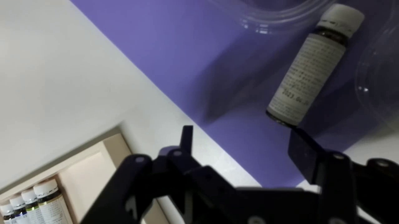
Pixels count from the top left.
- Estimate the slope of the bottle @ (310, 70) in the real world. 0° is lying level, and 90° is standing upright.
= 4 deg.
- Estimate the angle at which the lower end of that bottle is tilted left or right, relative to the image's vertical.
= 32 deg left.
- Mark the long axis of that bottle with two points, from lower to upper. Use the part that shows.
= (277, 122) and (350, 7)
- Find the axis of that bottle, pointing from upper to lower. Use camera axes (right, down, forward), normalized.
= (-0.45, 0.86, 0.26)
